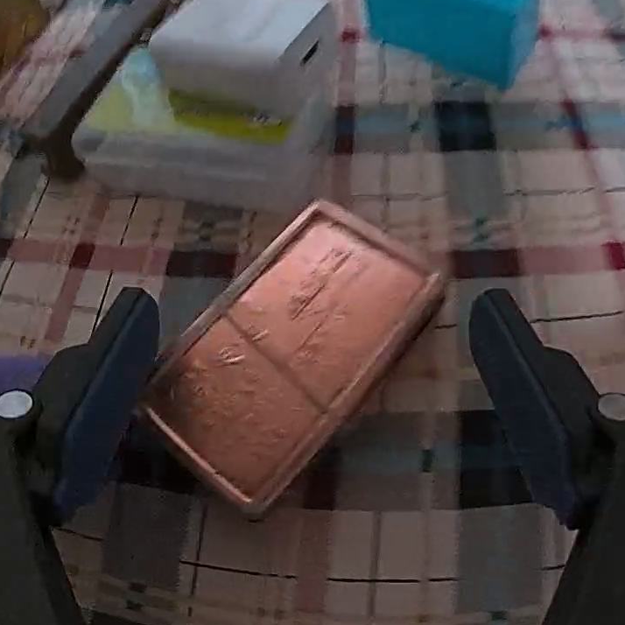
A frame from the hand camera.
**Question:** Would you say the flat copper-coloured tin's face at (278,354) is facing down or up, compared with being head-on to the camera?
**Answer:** Up.

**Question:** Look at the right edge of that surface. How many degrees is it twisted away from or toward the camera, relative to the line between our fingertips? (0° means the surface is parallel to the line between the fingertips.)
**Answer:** Toward by 6 degrees.

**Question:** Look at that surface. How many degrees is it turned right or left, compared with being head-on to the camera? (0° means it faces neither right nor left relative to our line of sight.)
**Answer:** Left by 9 degrees.

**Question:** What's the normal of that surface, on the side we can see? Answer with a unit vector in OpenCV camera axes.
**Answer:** x=-0.09, y=-0.39, z=-0.92

